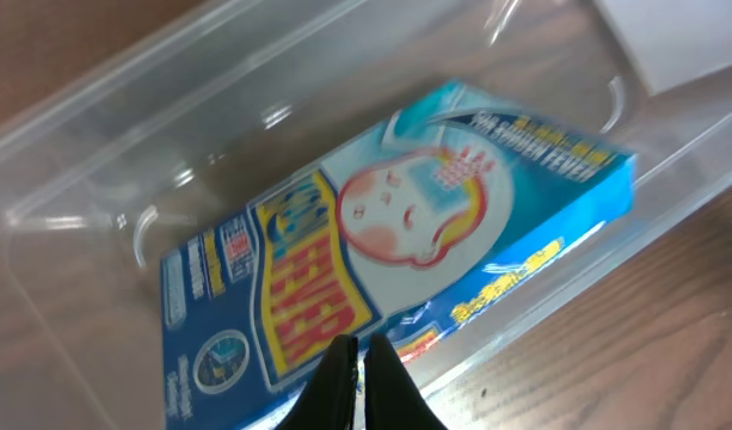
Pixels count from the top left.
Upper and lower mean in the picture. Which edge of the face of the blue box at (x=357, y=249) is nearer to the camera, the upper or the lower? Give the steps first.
Normal (right, down, forward): [-0.32, -0.65, -0.69]
Result: lower
